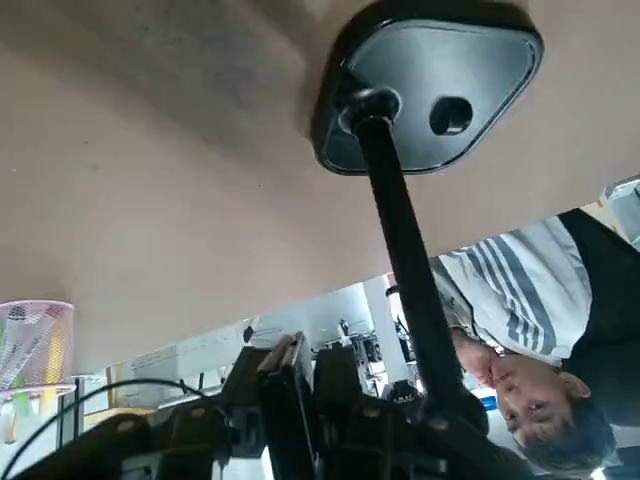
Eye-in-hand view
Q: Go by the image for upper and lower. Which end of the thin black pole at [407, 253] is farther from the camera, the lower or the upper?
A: upper
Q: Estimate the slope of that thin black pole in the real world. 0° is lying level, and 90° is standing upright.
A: 86 degrees
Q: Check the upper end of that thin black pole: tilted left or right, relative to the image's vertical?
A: left
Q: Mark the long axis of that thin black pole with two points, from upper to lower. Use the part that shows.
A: [370, 116] and [446, 398]
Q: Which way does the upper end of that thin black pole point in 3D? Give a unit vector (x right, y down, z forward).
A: x=-0.16, y=-0.90, z=0.41
